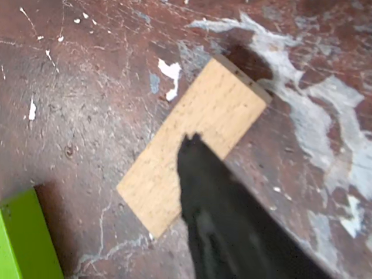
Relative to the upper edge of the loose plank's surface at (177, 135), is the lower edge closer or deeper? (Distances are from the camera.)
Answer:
deeper
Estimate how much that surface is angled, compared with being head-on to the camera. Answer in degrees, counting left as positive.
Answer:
20
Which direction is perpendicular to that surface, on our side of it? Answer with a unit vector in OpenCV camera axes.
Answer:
x=-0.32, y=0.27, z=-0.91
